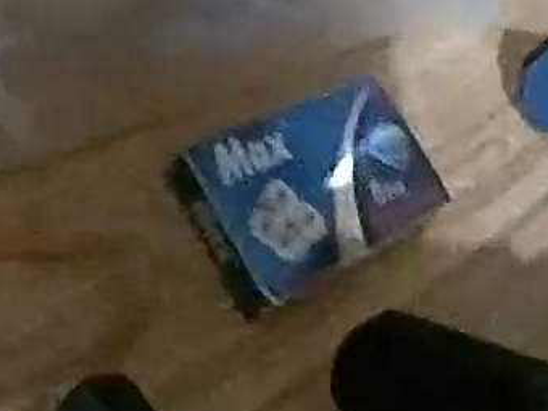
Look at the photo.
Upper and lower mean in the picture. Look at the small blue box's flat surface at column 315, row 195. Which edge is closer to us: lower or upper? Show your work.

Normal (right, down, forward): [0.47, -0.50, -0.73]
Result: Lower

